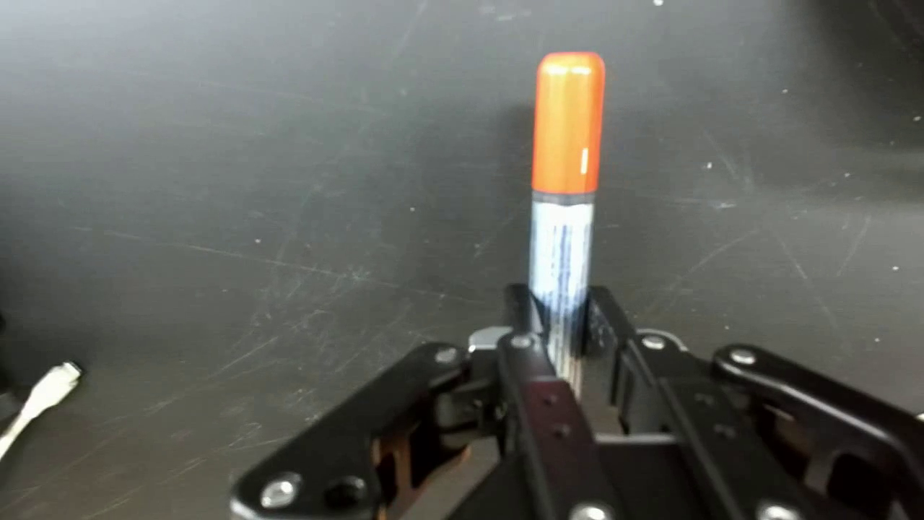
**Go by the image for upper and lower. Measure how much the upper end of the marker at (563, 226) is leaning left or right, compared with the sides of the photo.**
2° right

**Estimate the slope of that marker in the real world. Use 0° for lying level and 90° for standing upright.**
6°

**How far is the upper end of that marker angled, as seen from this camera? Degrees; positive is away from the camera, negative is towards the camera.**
-14

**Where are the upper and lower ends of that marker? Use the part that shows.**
(570, 52) and (556, 392)

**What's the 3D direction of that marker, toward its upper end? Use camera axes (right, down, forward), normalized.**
x=-0.02, y=-0.96, z=-0.28

